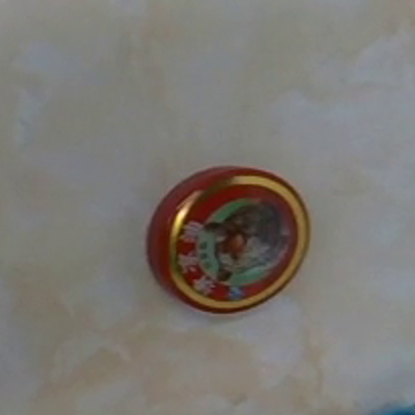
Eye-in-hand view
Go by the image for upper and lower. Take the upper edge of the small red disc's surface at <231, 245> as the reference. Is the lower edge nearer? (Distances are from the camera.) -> no
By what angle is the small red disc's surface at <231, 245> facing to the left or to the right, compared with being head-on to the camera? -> right by 26 degrees
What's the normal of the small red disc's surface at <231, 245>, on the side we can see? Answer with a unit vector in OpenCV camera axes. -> (0.41, 0.15, -0.90)
